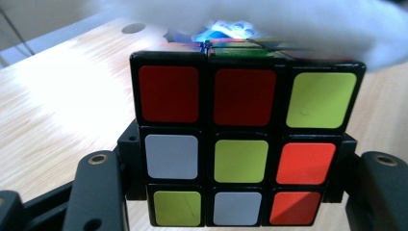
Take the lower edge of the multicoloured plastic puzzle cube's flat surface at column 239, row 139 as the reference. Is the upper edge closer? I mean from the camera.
yep
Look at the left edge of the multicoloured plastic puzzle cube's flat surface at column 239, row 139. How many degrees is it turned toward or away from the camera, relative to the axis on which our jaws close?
away from the camera by 1 degree
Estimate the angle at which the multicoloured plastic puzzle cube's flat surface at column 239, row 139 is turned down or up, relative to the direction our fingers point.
down by 4 degrees
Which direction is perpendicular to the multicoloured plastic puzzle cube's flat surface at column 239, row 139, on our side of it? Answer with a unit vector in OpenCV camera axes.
(-0.02, 0.37, -0.93)
